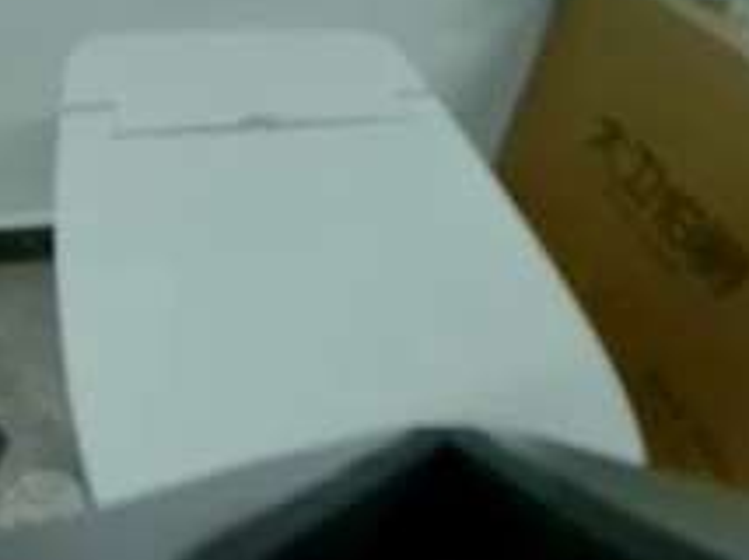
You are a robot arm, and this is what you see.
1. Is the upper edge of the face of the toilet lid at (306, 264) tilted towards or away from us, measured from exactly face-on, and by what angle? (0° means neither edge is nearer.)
Away from us by 38 degrees
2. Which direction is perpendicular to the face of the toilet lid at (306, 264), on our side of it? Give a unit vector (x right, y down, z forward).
(0.19, -0.59, -0.78)
